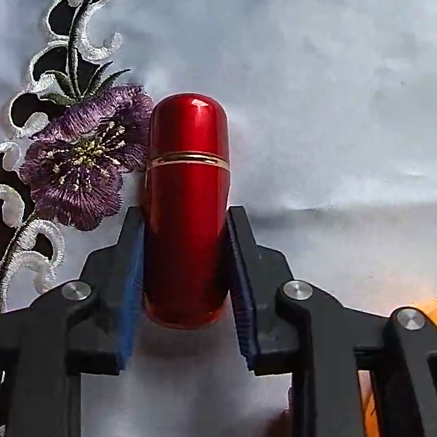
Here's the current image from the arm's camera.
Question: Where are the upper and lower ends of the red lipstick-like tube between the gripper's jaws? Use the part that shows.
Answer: (186, 93) and (183, 329)

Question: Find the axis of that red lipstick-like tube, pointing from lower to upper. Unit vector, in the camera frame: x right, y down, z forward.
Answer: (-0.01, -0.99, 0.12)

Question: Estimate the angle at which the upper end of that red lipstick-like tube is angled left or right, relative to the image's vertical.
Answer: 1° right

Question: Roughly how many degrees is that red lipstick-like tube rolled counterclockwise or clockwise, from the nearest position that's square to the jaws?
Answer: 1° clockwise

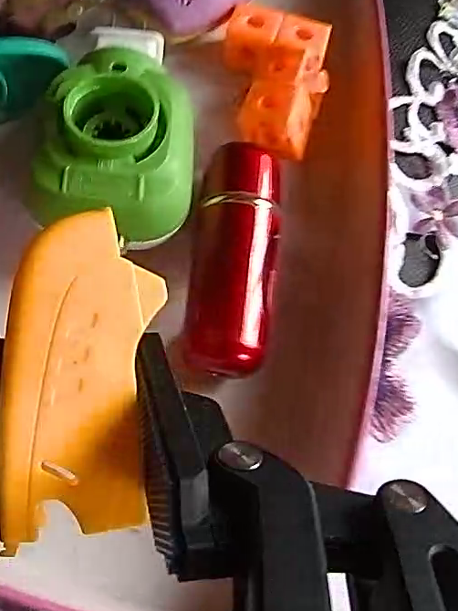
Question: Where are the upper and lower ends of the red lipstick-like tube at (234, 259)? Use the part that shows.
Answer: (241, 143) and (221, 375)

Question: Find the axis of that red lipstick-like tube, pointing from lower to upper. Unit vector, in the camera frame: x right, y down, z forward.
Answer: (0.09, -0.96, 0.28)

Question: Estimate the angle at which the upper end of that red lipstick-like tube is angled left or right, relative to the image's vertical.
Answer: 5° right

